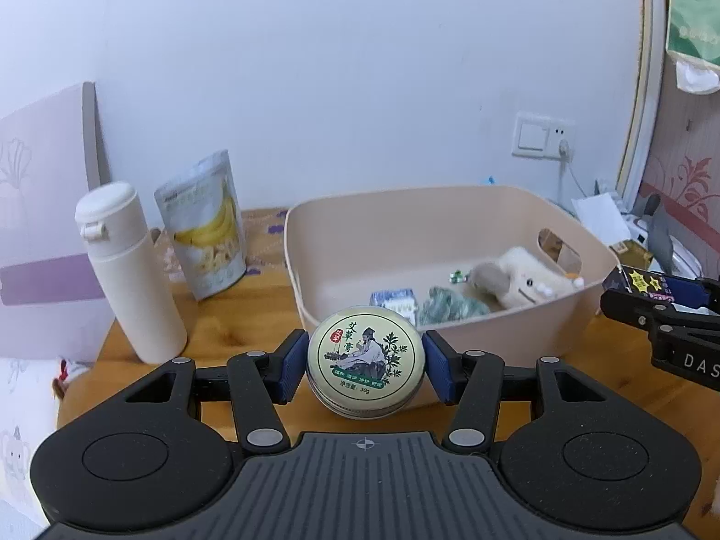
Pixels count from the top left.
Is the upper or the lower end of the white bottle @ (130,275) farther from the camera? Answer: lower
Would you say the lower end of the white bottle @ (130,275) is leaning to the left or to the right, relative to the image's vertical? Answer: right
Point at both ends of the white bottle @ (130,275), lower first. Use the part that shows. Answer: (169,359) and (100,186)
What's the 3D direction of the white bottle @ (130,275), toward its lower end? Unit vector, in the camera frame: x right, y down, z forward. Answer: [-0.03, 0.80, 0.60]
